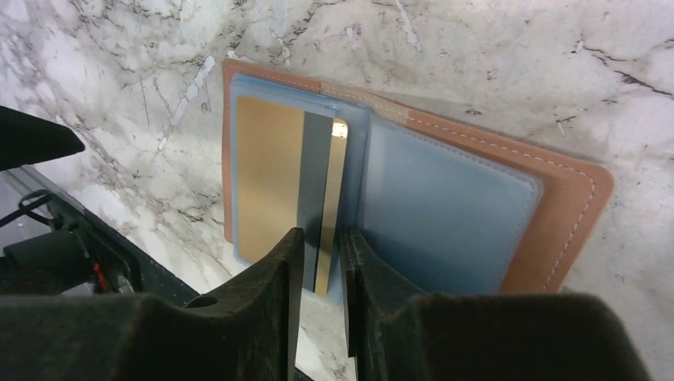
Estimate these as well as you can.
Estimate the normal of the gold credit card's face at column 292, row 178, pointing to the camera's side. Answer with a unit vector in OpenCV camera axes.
x=-0.50, y=0.33, z=-0.80

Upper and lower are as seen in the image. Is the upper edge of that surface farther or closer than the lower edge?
Closer

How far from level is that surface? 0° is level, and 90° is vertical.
5 deg

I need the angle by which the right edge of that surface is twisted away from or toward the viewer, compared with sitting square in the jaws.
30 deg toward the viewer

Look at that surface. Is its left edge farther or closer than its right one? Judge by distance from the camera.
Farther

